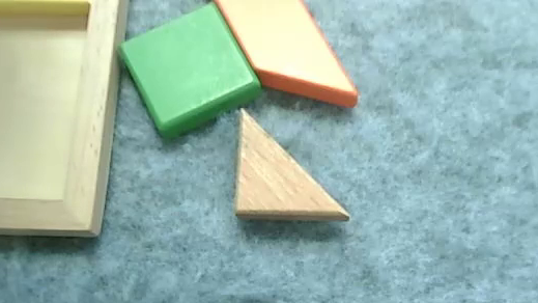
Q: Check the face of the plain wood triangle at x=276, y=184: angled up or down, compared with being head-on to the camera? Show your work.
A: Normal (right, down, forward): [-0.03, -0.43, -0.90]
Result: Up.
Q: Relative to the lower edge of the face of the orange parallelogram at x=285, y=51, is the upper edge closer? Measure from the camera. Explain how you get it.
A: Normal (right, down, forward): [-0.01, -0.43, -0.90]
Result: No.
